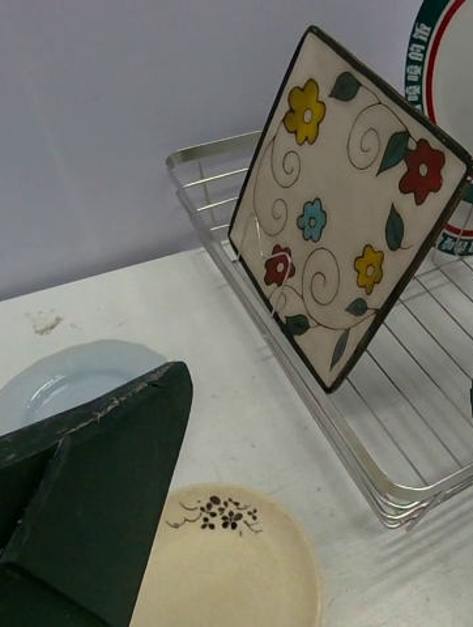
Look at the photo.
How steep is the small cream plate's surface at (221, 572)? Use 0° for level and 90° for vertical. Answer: 2 degrees
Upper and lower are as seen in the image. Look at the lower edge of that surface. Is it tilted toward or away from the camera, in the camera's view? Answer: toward
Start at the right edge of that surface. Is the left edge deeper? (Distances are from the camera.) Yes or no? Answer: yes
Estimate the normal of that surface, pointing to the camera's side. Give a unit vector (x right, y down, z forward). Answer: (-0.14, -0.69, -0.71)
